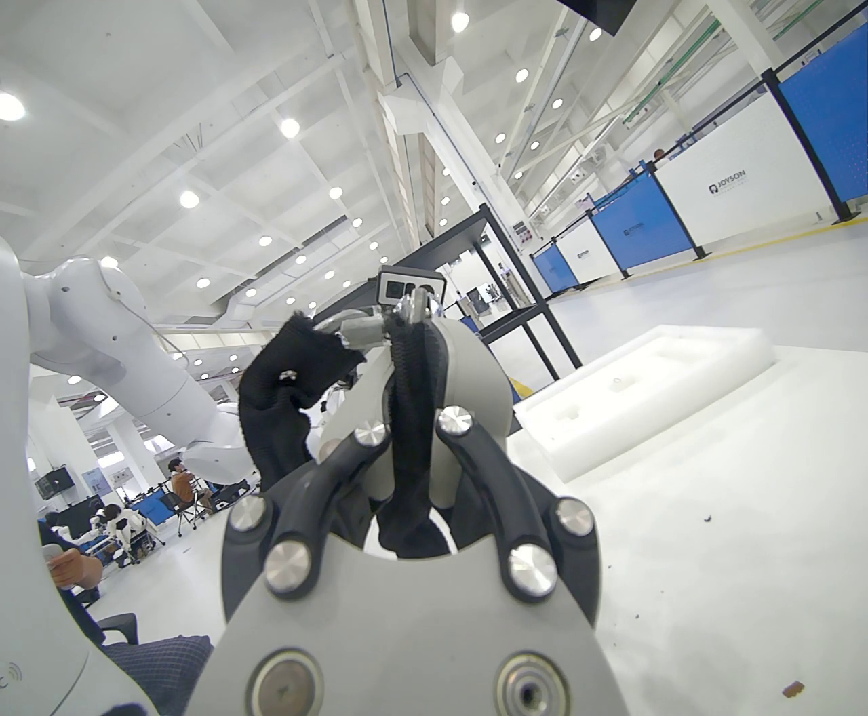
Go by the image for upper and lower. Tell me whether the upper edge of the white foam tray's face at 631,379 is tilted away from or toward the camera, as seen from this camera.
away from the camera
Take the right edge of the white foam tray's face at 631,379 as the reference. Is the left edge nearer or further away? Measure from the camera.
further away
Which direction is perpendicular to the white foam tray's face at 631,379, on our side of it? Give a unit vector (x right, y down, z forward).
[-0.51, -0.86, -0.09]
